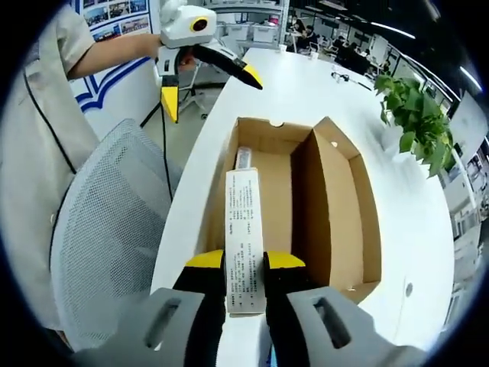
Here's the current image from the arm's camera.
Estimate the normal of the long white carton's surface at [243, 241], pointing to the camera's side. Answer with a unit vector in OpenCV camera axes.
(-0.08, -0.49, -0.87)
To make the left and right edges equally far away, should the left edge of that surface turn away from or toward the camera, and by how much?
turn it 5° toward the camera
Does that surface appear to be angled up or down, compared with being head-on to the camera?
up
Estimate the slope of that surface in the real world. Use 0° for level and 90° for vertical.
6°
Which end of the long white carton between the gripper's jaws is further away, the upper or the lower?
upper
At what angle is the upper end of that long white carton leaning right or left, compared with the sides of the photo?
1° left
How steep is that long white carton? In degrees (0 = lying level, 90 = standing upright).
1°
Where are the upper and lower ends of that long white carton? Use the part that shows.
[243, 168] and [245, 313]
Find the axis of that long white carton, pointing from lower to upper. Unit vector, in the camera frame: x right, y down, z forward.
(-0.01, -0.87, 0.50)
